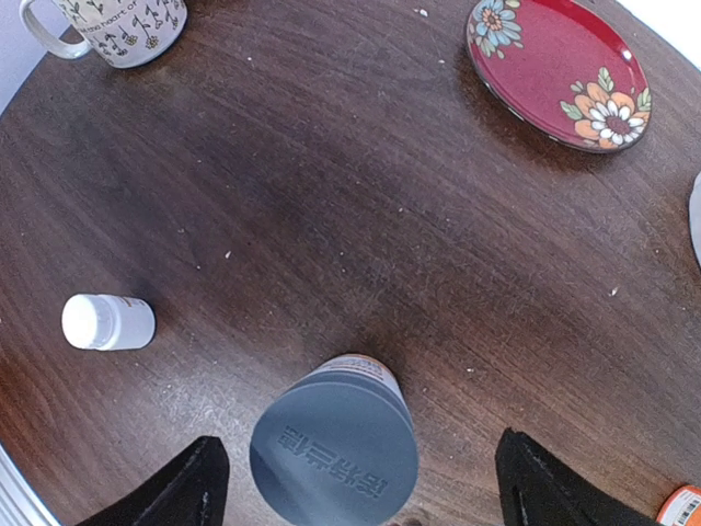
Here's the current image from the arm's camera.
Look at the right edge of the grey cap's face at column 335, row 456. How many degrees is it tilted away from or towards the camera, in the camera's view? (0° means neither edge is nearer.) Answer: towards by 6°
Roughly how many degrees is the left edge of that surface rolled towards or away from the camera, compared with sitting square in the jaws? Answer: away by 2°
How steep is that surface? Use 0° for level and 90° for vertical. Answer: 0°
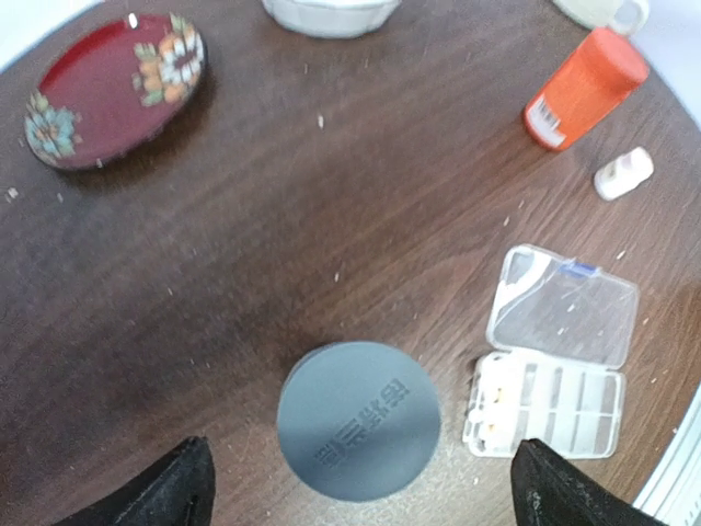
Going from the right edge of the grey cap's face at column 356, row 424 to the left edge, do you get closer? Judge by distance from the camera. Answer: yes
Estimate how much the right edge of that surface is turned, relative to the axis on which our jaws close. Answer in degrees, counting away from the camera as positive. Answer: 10
